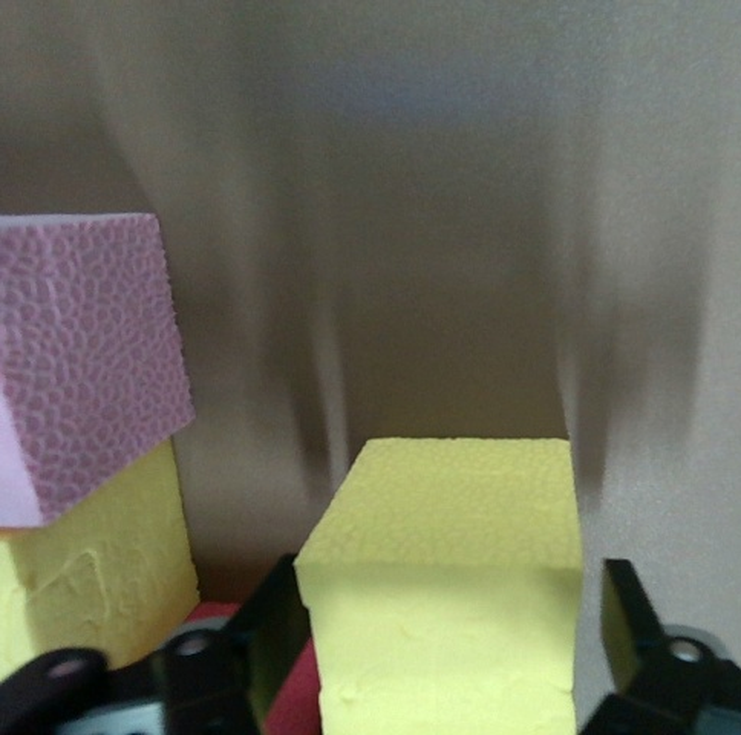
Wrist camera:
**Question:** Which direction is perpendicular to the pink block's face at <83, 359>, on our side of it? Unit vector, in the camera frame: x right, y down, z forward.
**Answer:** [0.96, -0.01, -0.27]

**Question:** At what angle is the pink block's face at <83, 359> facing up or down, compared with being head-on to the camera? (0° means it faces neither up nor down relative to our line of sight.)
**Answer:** 2 degrees up

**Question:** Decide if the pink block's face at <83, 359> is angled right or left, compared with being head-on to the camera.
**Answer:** right

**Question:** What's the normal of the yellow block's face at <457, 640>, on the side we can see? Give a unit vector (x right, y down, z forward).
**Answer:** [-0.23, 0.33, -0.92]

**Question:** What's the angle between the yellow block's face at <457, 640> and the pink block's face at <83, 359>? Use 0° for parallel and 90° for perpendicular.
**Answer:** 89 degrees

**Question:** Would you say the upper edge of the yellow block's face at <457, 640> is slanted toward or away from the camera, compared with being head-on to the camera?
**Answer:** toward

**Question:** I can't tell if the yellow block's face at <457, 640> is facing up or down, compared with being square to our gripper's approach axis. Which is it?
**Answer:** down

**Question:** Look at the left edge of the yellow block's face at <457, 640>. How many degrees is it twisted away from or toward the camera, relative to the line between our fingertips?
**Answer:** 2 degrees away

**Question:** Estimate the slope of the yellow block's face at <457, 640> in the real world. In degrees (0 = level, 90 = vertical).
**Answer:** 2 degrees

